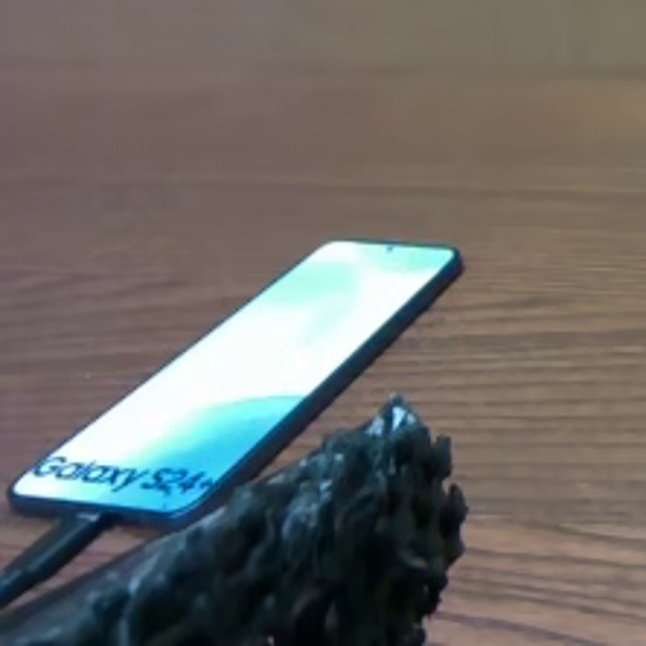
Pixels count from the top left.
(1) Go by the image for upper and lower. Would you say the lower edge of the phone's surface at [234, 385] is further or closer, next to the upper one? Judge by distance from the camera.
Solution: closer
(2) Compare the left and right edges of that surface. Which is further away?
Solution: left
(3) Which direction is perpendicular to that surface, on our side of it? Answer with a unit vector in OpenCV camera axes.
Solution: (-0.31, -0.80, -0.51)
